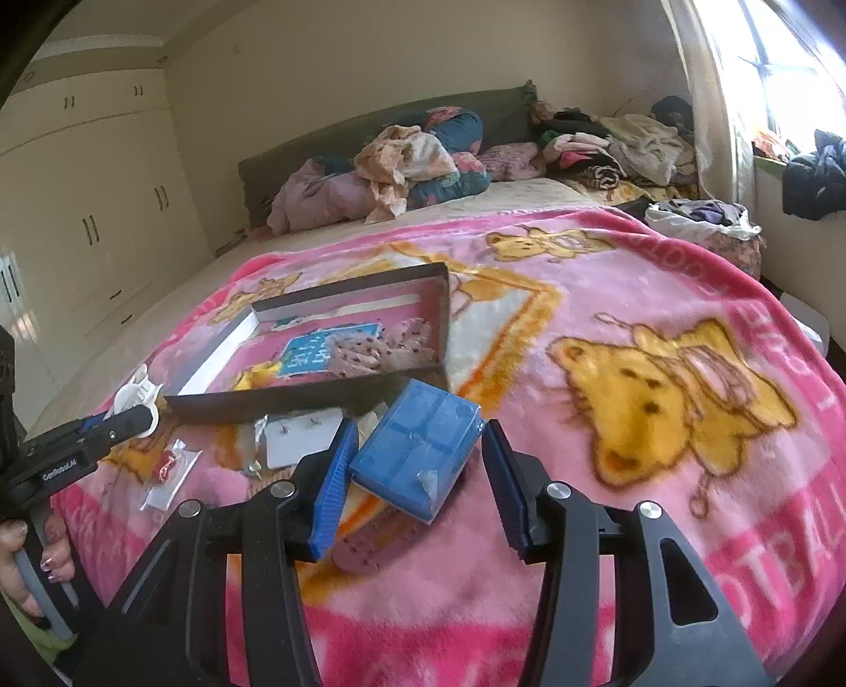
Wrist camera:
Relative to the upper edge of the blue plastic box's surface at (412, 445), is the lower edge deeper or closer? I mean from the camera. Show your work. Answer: Normal (right, down, forward): [-0.04, -0.66, -0.75]
Result: Closer
